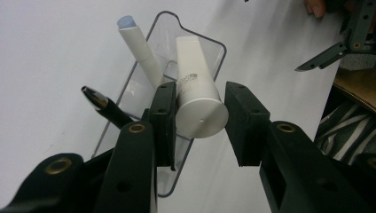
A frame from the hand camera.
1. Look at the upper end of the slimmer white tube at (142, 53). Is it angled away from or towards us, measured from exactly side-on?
towards
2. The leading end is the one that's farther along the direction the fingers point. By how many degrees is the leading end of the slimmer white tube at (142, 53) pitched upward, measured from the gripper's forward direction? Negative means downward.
-49
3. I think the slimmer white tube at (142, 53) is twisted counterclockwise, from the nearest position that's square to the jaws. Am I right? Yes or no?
yes
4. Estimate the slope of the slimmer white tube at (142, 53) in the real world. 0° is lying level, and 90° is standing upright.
61 deg
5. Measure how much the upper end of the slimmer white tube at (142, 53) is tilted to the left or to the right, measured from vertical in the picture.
left by 30 deg
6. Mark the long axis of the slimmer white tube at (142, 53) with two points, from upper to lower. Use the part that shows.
(121, 17) and (160, 85)
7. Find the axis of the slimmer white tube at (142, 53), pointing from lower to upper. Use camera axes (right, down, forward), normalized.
[-0.23, -0.51, -0.83]
